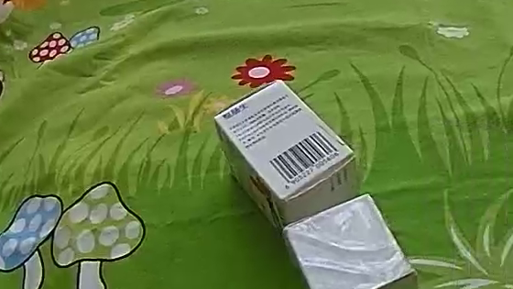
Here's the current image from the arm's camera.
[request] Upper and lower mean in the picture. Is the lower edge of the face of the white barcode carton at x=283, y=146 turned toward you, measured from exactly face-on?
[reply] Yes
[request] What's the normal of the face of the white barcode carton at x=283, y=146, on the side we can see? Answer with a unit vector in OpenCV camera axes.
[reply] (-0.21, -0.69, -0.70)
